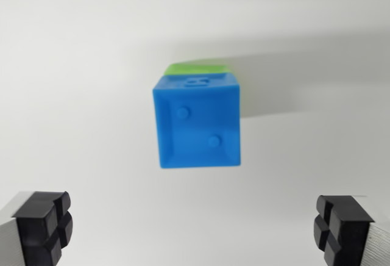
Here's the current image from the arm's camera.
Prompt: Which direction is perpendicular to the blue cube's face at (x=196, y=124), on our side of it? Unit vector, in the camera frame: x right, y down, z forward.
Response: x=-0.01, y=0.31, z=-0.95

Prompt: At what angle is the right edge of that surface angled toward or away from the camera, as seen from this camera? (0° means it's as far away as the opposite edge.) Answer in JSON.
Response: {"direction": "none", "degrees": 0}

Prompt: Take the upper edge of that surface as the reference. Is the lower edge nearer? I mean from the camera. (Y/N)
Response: N

